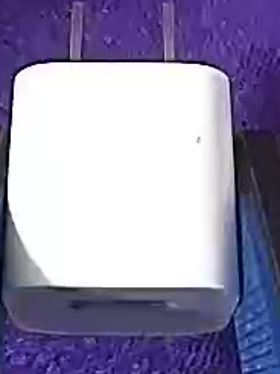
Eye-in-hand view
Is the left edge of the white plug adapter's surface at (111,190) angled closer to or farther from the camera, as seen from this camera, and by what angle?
Farther by 7°.
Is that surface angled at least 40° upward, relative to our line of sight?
No.
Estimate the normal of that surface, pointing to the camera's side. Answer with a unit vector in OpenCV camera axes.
[-0.09, -0.32, -0.94]
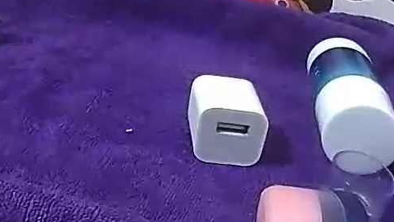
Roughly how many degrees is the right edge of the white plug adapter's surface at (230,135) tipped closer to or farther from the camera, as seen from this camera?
Farther by 6°.
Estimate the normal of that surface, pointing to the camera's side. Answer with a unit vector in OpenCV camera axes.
[0.05, 0.40, -0.92]
